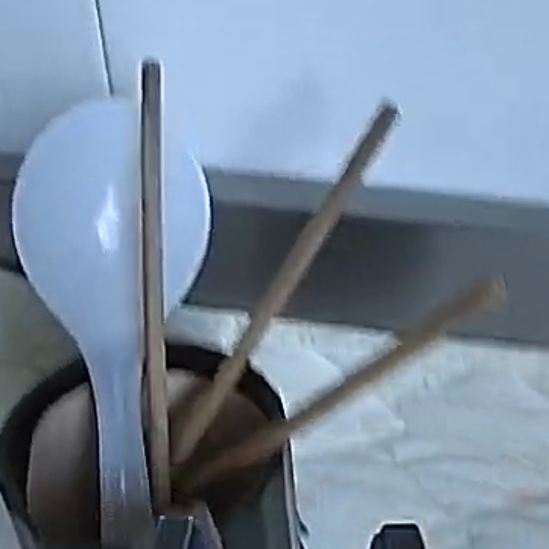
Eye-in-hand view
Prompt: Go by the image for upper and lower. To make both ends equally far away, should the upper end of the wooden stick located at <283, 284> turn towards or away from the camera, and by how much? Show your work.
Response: Ends: upper <394, 105>; lower <171, 463>
Axis, lower to upper (right, down, forward): x=0.52, y=-0.84, z=-0.11
Result: Turn it away from the camera by 7 degrees.

